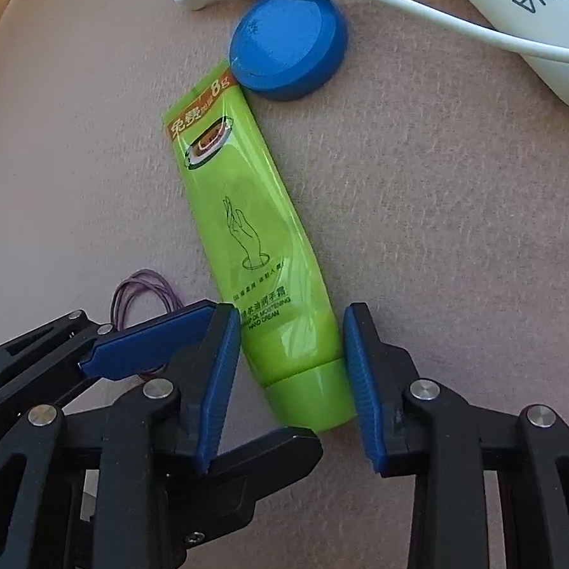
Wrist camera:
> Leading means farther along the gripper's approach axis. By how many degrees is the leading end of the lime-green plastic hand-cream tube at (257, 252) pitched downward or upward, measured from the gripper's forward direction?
49° up.
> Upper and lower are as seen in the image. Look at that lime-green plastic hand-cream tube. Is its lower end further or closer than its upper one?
Closer.
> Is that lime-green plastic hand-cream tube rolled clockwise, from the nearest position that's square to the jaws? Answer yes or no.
No.
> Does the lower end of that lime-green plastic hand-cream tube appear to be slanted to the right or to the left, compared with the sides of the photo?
Right.
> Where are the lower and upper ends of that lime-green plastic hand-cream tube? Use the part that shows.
(323, 430) and (197, 70)
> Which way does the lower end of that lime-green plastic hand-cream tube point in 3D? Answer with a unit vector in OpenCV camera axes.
[0.33, 0.91, -0.25]
